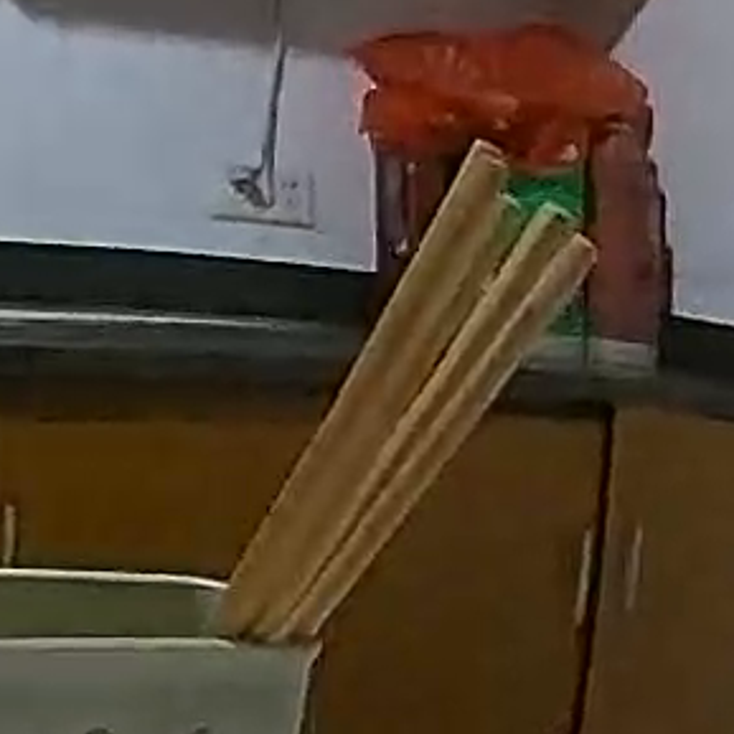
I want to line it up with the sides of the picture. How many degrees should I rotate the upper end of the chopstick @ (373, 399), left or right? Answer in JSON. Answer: {"turn": "left", "degrees": 30}
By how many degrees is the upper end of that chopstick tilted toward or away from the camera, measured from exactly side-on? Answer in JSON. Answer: {"direction": "toward", "degrees": 6}
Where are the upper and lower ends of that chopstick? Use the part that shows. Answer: (507, 157) and (229, 638)
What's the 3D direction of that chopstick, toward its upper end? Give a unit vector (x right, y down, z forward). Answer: [0.52, -0.85, -0.09]
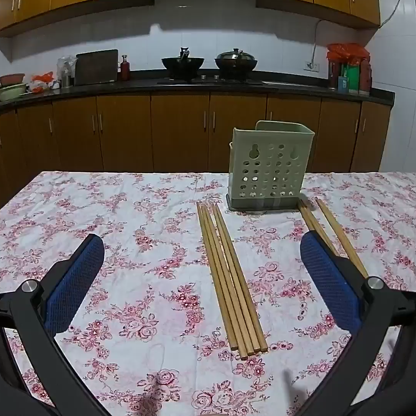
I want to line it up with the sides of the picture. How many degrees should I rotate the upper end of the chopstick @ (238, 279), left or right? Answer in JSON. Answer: {"turn": "right", "degrees": 18}
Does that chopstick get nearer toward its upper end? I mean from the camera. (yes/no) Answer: No
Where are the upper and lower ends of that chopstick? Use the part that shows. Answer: (214, 204) and (263, 352)
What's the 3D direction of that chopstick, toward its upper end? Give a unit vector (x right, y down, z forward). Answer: [-0.15, -0.55, 0.82]
